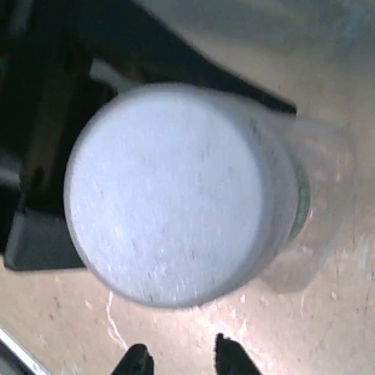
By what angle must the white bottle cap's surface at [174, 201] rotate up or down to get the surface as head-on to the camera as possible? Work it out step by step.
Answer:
Normal (right, down, forward): [-0.30, 0.05, -0.95]
Result: turn it 5° up
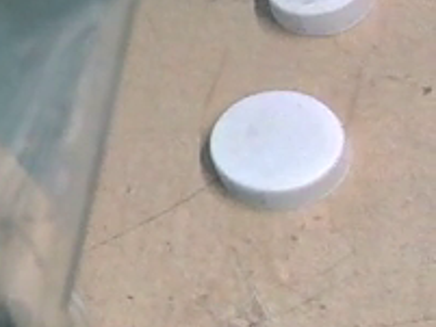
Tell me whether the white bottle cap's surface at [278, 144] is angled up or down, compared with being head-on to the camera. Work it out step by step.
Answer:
Normal (right, down, forward): [-0.24, -0.44, -0.86]
Result: up
